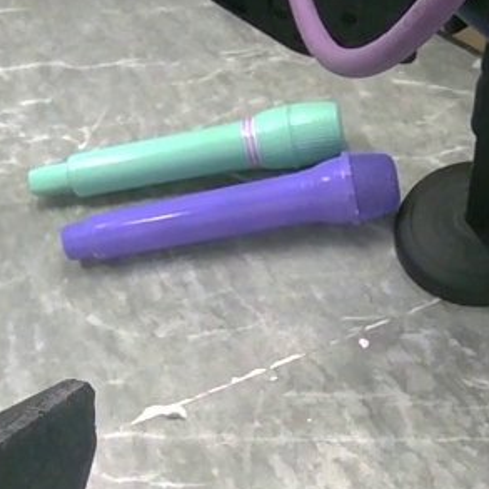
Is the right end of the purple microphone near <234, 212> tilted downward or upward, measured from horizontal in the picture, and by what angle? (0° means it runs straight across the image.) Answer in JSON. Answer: {"direction": "up", "degrees": 10}
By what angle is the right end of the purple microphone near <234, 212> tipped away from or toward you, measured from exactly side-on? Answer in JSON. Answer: {"direction": "toward", "degrees": 14}
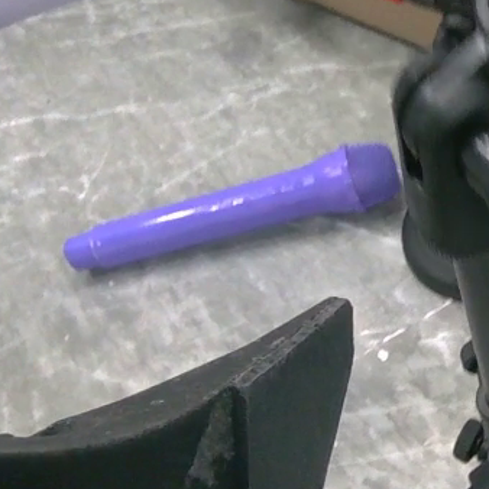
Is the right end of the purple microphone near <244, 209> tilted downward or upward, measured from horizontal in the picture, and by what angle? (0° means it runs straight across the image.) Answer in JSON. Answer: {"direction": "up", "degrees": 16}
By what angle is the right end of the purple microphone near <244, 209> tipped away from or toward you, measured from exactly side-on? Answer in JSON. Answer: {"direction": "toward", "degrees": 20}
